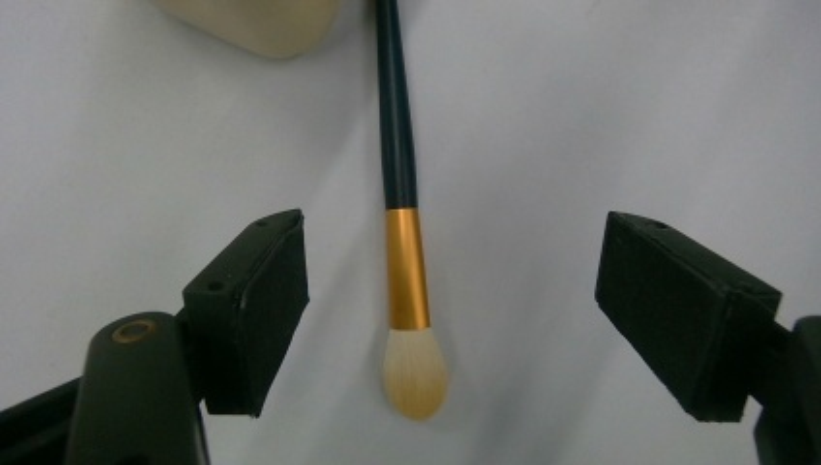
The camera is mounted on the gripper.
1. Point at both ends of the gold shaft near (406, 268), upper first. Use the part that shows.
(400, 209) and (412, 329)
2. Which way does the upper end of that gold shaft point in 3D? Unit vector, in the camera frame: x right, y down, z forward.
[-0.10, -0.99, -0.01]
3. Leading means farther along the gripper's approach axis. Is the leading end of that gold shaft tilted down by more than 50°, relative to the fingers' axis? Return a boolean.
False
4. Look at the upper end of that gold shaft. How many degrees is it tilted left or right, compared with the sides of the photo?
6° left.
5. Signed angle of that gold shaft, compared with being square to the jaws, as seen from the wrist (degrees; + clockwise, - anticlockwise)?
-6
